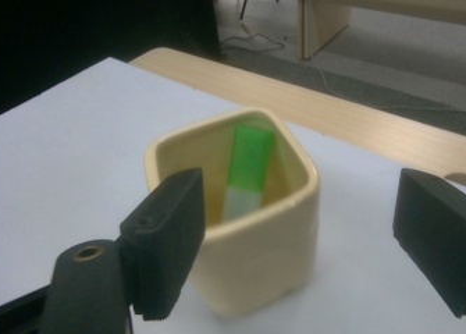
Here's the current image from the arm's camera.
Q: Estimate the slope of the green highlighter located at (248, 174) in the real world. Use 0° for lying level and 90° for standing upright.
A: 48°
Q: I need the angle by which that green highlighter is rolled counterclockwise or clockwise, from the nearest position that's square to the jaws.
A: Clockwise by 11°
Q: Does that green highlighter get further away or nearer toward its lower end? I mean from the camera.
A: Further away
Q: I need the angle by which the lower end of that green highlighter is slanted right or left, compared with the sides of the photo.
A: Left by 10°
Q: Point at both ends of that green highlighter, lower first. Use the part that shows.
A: (239, 223) and (256, 127)
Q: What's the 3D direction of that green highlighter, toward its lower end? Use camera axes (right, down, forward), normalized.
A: x=-0.17, y=0.97, z=0.17
